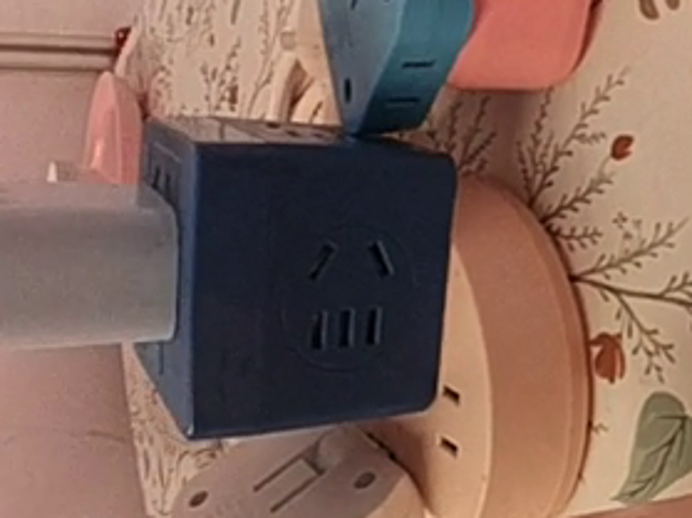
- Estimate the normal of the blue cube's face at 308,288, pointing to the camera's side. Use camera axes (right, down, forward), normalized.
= [0.40, 0.20, -0.89]
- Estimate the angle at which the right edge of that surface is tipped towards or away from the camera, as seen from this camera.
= 22° away
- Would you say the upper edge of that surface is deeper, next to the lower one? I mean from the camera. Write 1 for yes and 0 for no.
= 0
